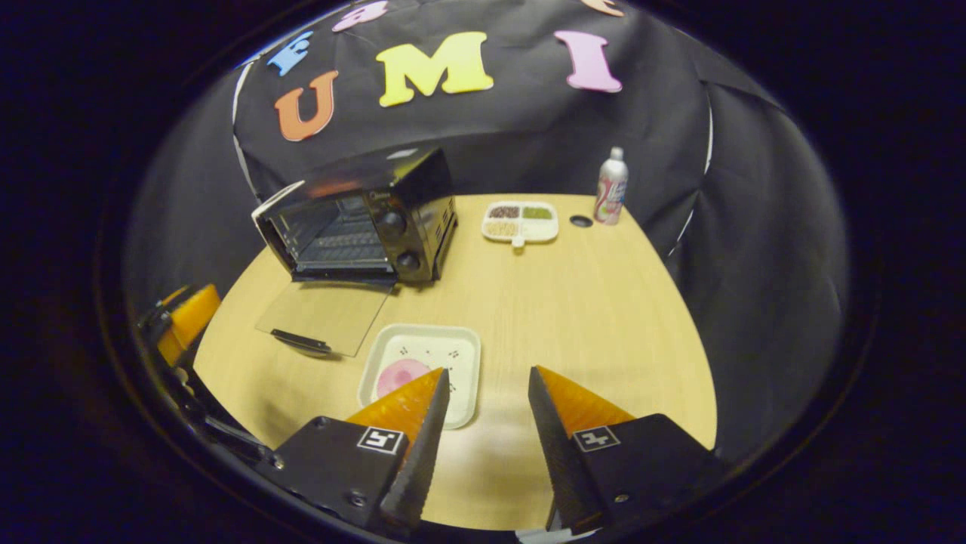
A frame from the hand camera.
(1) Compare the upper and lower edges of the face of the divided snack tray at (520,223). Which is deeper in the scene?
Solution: the upper edge
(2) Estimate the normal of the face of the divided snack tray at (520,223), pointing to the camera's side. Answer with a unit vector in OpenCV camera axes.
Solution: [-0.10, -0.70, -0.71]
